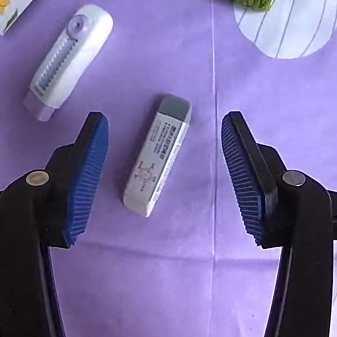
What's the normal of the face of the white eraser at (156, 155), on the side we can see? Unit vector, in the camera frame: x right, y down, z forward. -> (-0.30, 0.06, -0.95)
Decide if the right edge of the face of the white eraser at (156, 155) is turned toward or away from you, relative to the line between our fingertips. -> Toward me.
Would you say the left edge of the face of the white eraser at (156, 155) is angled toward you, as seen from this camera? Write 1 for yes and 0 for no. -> 0
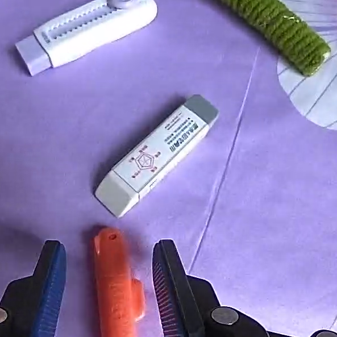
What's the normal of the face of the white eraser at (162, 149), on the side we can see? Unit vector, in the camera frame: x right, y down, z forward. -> (0.09, -0.37, -0.92)
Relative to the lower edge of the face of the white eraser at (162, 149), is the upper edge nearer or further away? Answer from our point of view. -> Further away.
